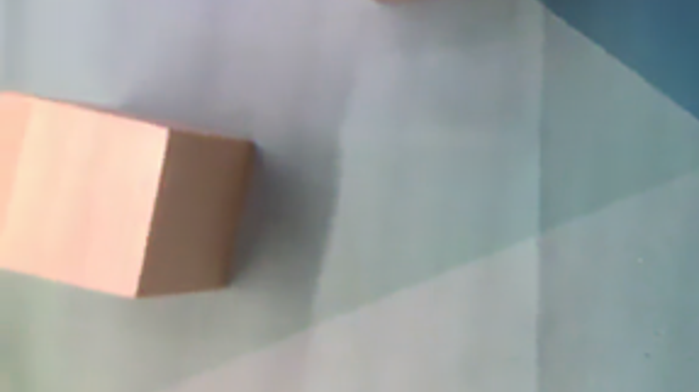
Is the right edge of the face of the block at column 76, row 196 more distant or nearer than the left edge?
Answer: Nearer
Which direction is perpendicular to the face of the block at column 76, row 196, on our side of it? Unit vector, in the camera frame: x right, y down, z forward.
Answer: (-0.36, -0.02, -0.93)
